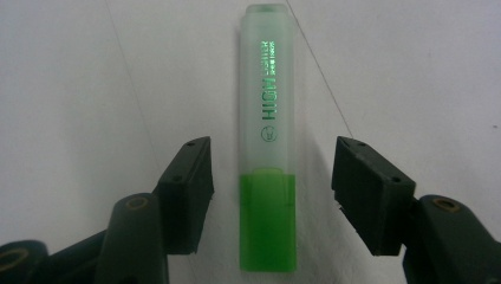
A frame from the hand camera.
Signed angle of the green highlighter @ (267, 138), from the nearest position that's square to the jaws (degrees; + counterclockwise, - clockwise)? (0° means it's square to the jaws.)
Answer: -2
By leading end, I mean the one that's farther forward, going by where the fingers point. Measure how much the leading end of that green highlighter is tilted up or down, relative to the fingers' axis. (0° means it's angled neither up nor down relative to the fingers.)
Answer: 63° up
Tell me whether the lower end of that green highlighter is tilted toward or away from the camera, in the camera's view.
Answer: toward
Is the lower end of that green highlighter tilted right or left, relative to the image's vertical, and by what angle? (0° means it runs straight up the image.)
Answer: 1° left
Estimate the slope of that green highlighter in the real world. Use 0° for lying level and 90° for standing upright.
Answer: 0°
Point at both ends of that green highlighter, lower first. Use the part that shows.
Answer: (264, 271) and (270, 4)
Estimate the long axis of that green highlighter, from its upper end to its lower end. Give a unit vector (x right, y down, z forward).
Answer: x=-0.03, y=0.99, z=-0.15
